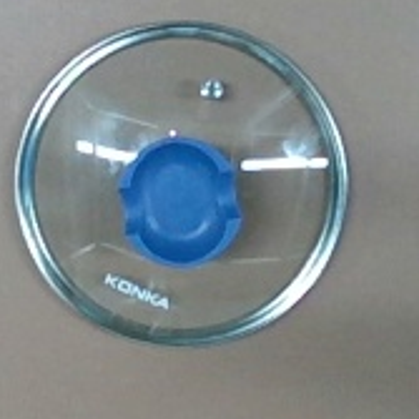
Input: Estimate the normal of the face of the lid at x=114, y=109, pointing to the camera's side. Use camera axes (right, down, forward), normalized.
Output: [0.04, 0.15, -0.99]
